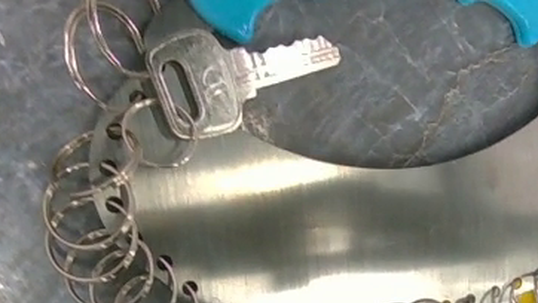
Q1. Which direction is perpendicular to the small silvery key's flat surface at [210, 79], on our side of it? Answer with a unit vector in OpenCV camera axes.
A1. [0.14, 0.05, -0.99]

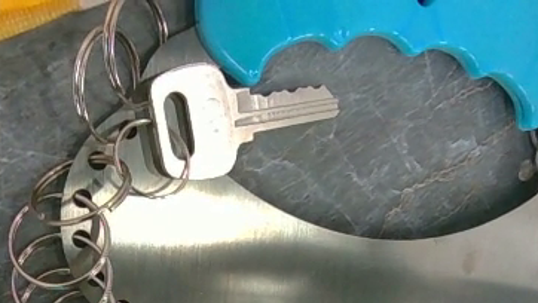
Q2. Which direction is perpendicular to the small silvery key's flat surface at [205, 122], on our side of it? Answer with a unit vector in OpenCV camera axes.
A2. [0.48, -0.01, -0.88]

